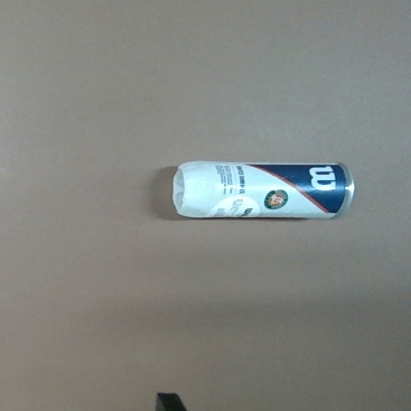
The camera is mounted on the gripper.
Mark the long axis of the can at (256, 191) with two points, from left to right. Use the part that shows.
(172, 191) and (353, 192)

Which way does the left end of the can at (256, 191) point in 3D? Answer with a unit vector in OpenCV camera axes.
(-0.95, -0.02, -0.31)

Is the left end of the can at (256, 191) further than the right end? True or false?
false

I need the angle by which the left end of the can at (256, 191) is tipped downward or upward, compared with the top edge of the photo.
0 deg

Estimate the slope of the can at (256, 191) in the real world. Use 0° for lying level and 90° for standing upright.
1 deg

